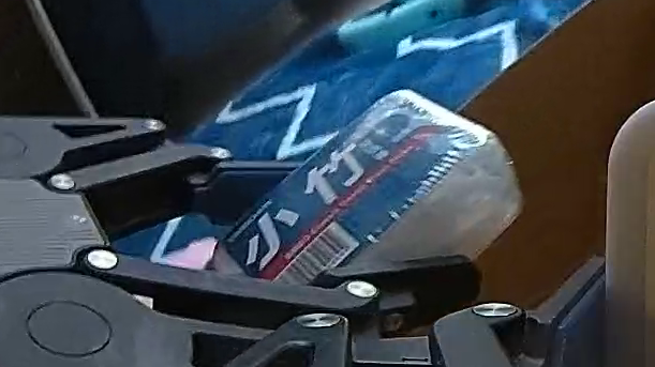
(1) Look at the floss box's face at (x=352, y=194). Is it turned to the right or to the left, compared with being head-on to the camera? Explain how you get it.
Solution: Normal (right, down, forward): [-0.45, -0.65, -0.61]
Result: To the left
